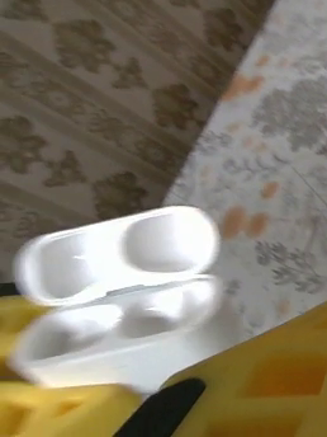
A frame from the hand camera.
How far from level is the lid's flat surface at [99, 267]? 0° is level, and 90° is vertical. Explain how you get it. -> Normal (right, down, forward): x=-0.47, y=0.10, z=-0.88
Up: x=-0.77, y=-0.41, z=-0.49
Result: 41 degrees.
